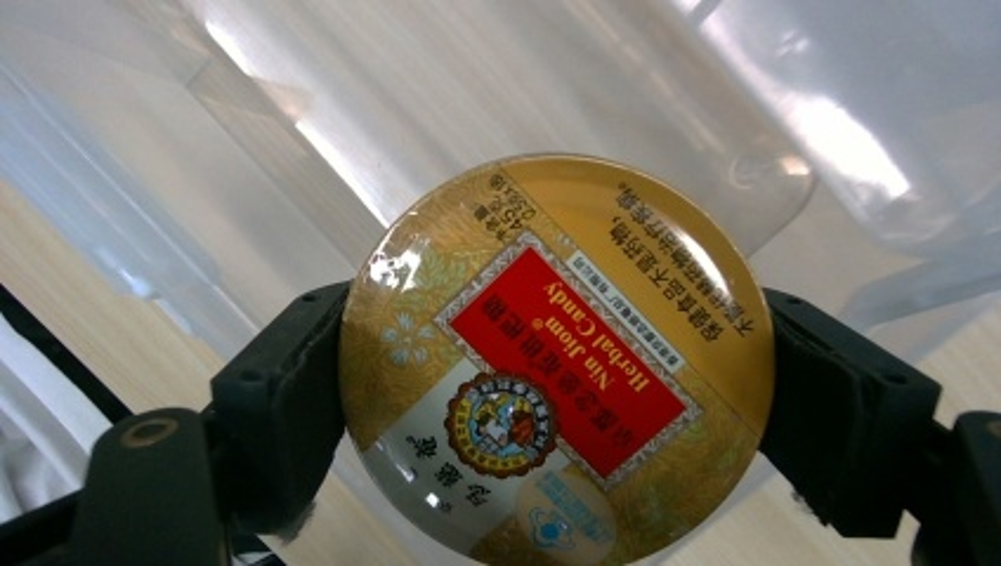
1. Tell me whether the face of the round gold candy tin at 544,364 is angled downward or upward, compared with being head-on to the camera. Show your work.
Normal (right, down, forward): (-0.03, 0.11, -0.99)
Result: Down
